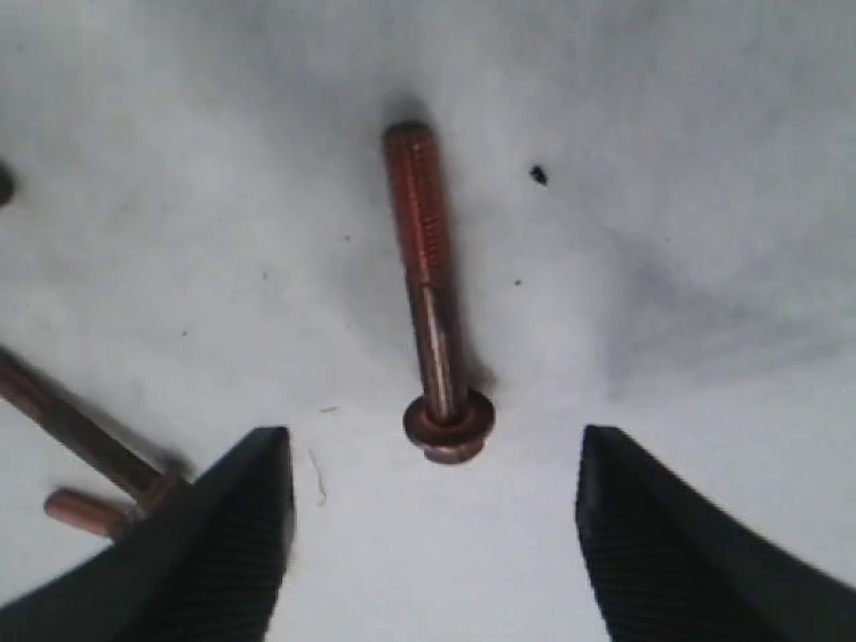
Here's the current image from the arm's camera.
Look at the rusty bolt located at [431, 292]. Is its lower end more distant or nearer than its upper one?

more distant

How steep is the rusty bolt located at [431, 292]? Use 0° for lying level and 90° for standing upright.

4 degrees

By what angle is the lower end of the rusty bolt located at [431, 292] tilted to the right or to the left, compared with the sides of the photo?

9 degrees to the right

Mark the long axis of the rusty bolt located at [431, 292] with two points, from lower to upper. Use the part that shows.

[457, 463] and [406, 121]

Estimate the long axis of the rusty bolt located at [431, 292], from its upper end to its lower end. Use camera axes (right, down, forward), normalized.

(0.13, 0.82, 0.56)

